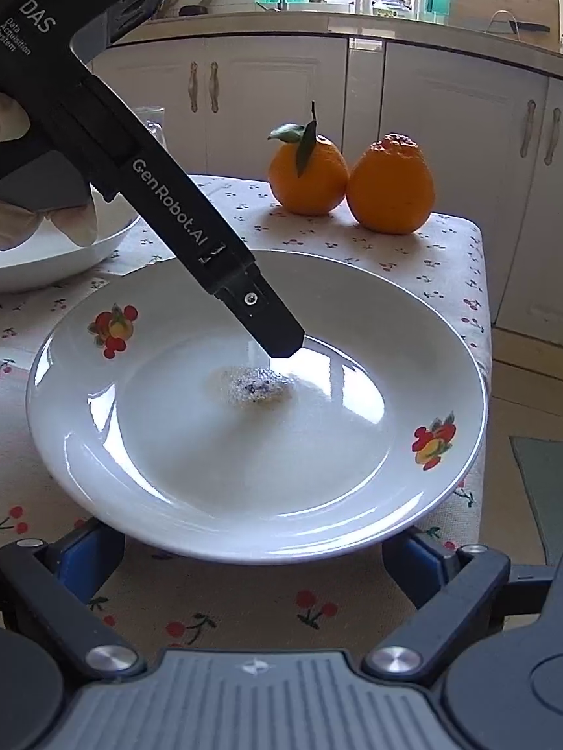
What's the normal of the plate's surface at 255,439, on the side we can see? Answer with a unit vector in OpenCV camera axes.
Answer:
x=0.06, y=-0.75, z=-0.66
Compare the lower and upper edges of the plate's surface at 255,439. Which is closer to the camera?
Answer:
Lower
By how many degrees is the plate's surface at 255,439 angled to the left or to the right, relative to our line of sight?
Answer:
2 degrees right
